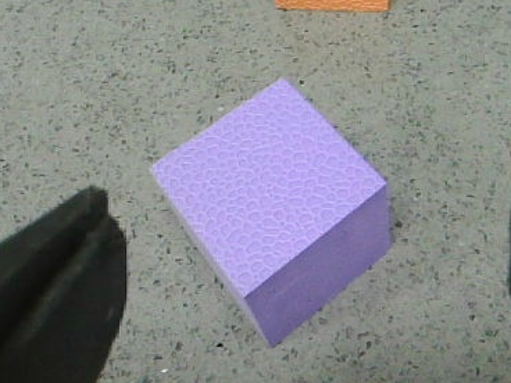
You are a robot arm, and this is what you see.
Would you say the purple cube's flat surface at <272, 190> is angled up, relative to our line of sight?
Yes.

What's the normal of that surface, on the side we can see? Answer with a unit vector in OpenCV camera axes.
(-0.16, -0.44, -0.88)

